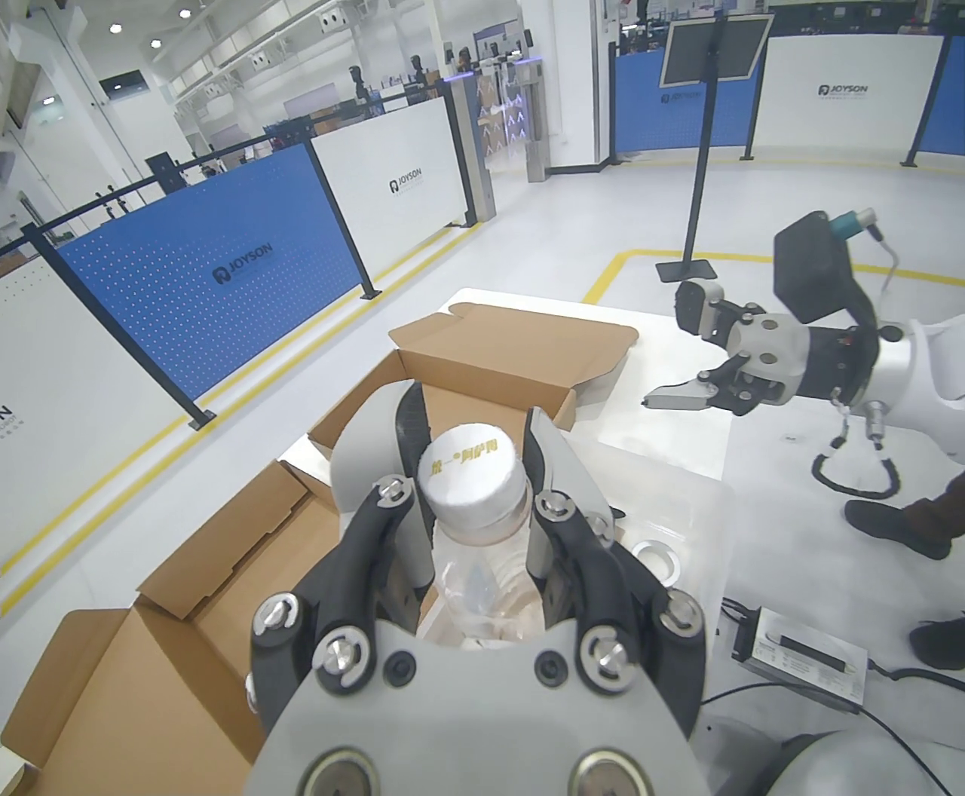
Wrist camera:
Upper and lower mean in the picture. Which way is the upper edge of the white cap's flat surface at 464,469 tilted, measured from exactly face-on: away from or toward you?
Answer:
Away
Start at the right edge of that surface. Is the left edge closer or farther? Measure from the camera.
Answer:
Farther
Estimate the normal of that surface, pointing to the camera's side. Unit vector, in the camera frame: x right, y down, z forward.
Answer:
(-0.25, -0.72, -0.65)
